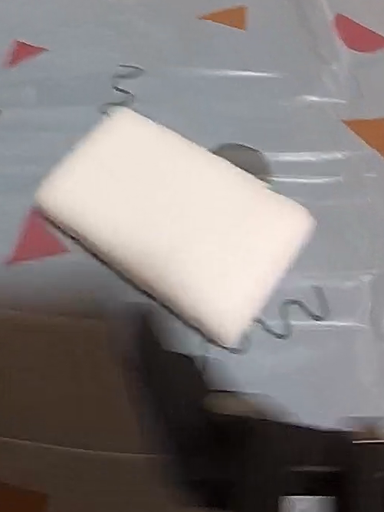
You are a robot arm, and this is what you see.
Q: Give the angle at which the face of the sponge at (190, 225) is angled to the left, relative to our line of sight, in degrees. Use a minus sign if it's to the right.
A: 1
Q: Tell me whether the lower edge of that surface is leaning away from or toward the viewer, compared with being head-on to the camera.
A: toward
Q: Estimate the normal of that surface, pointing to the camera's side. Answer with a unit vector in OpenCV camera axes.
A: [-0.01, -0.29, -0.96]
